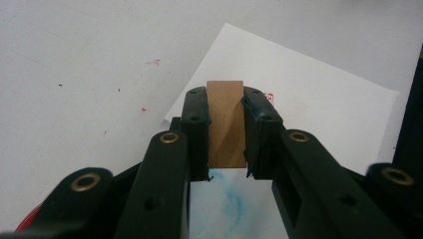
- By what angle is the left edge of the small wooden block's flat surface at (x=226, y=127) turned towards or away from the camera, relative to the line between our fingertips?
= towards by 1 degree
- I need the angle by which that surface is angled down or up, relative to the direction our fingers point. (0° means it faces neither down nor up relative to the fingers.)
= up by 19 degrees
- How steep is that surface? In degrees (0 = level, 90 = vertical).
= 16 degrees
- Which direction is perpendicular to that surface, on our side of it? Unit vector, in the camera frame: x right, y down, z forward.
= (0.02, -0.02, -1.00)
